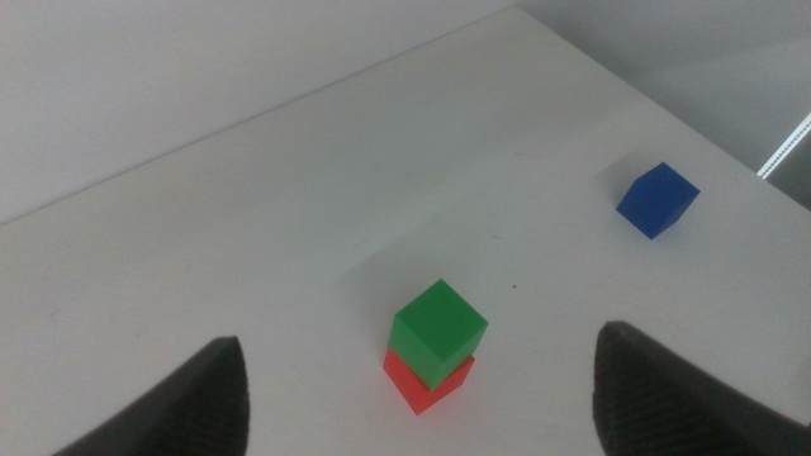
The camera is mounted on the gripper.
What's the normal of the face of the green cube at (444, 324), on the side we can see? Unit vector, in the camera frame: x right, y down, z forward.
(0.09, -0.60, -0.80)
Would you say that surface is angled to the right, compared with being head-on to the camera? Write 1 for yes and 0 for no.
1
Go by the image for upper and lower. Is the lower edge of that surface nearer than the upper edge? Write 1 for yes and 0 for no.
1
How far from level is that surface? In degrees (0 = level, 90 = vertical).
2 degrees.
